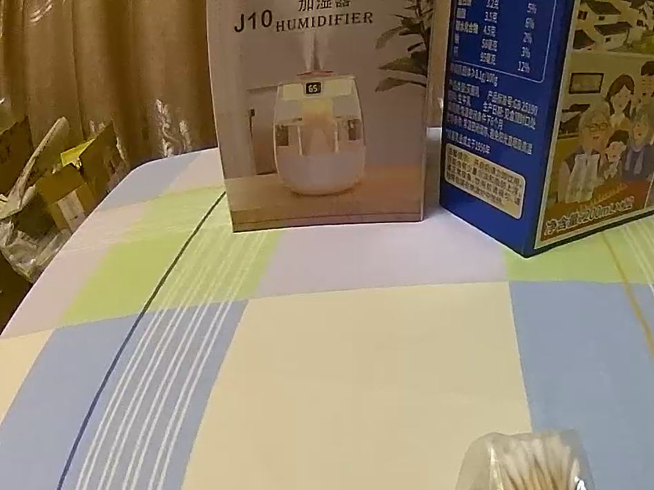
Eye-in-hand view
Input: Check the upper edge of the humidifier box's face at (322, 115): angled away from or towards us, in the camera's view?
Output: towards us
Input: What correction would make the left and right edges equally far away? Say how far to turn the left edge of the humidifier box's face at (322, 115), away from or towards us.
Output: turn it towards us by 11 degrees
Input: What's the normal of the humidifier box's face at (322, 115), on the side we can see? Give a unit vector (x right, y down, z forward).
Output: x=-0.16, y=0.50, z=-0.85
